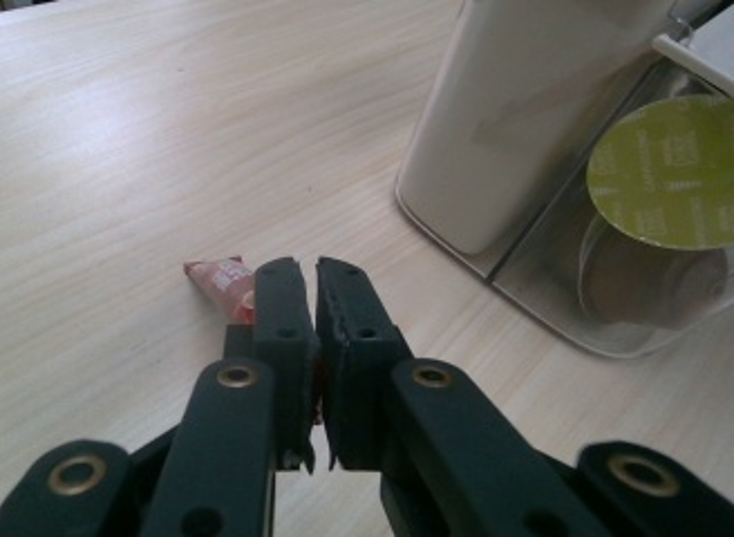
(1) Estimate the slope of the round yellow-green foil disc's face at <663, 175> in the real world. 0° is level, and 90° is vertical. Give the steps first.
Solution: Normal (right, down, forward): x=-0.56, y=0.52, z=-0.65
Up: x=0.28, y=-0.62, z=-0.73
Result: 90 degrees
